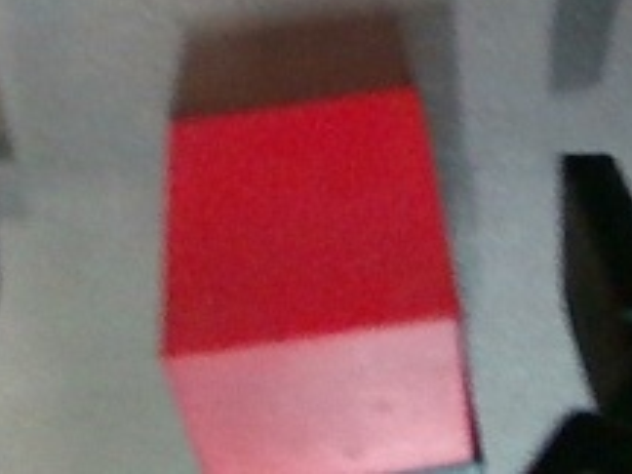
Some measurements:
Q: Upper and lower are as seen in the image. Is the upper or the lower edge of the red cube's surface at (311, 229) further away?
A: upper
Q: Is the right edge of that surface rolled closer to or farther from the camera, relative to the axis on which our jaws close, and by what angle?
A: closer by 4 deg
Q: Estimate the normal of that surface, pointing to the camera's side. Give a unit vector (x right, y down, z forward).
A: x=-0.09, y=-0.63, z=-0.77
